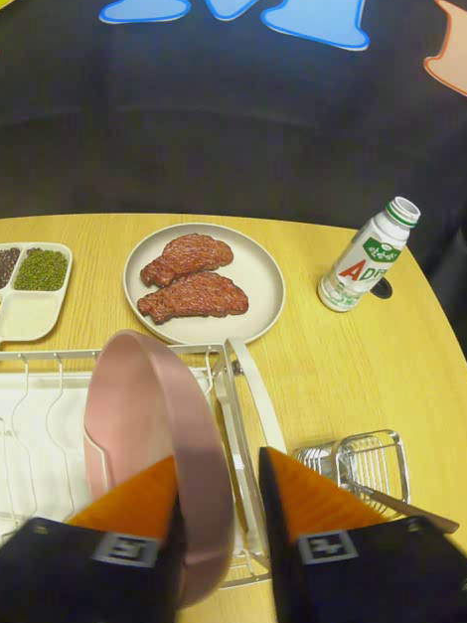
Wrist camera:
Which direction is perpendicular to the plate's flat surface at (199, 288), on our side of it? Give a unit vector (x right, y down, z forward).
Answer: [0.28, -0.51, -0.81]
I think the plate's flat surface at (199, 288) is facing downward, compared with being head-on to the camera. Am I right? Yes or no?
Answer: No
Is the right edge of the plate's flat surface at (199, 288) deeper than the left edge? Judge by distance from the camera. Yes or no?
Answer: Yes
